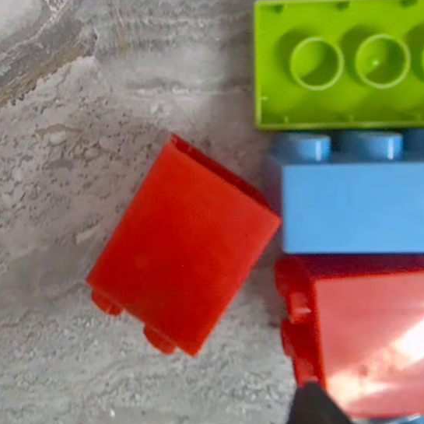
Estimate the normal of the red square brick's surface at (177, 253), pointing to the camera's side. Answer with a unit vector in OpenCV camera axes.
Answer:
x=0.05, y=0.22, z=-0.97
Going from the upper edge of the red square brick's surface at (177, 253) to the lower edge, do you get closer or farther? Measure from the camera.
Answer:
Farther
